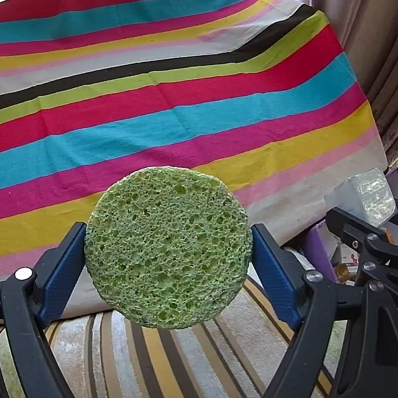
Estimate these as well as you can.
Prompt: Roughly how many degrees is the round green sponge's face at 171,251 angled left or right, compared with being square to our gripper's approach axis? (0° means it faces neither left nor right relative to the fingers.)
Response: 2° left.

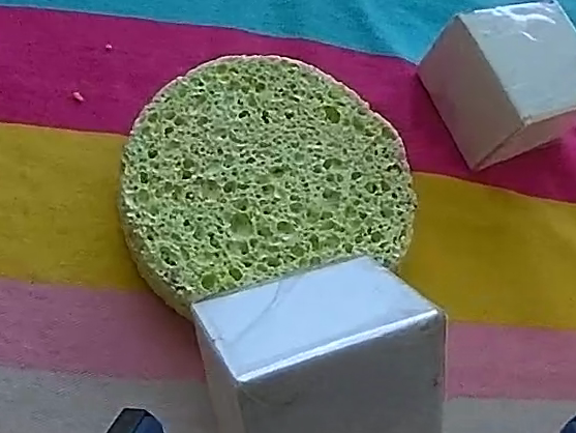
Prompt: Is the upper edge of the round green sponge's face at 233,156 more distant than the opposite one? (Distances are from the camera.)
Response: Yes.

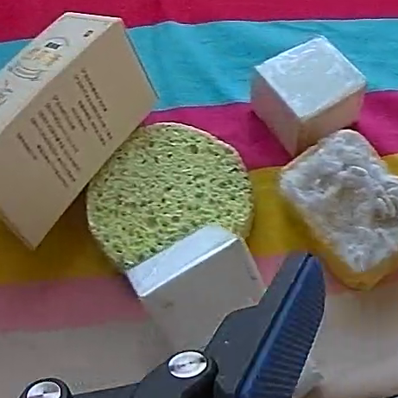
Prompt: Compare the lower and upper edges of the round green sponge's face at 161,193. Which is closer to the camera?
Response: Lower.

